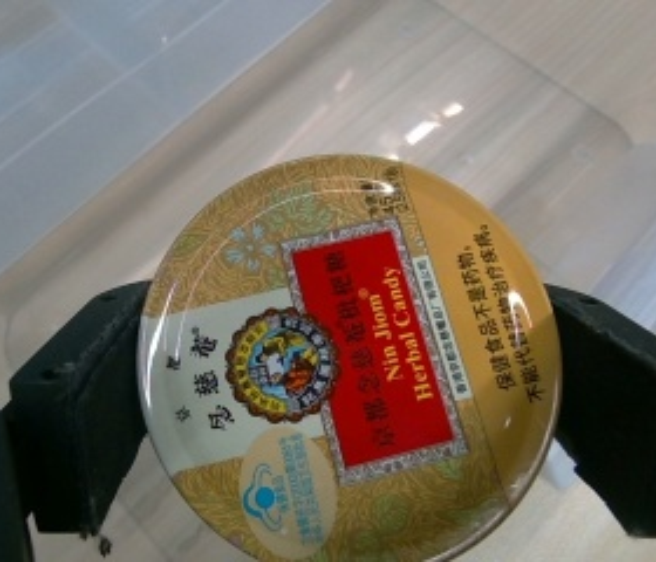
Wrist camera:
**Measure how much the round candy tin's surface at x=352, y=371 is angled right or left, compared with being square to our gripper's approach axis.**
1 degree right.

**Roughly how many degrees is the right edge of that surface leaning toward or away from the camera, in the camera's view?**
7 degrees away.

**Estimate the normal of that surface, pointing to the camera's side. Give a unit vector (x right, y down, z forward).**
x=0.08, y=-0.18, z=-0.98

